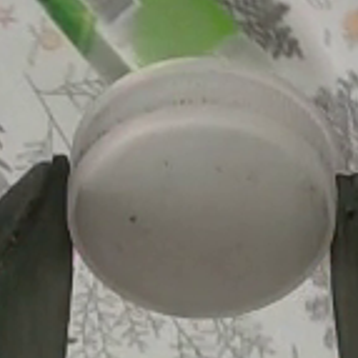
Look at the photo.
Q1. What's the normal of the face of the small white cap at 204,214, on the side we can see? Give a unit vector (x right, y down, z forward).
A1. x=-0.02, y=0.54, z=-0.84

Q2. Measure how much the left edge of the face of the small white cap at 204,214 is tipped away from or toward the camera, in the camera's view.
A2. 0°

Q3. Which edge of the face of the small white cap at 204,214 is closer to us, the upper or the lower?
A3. The upper edge

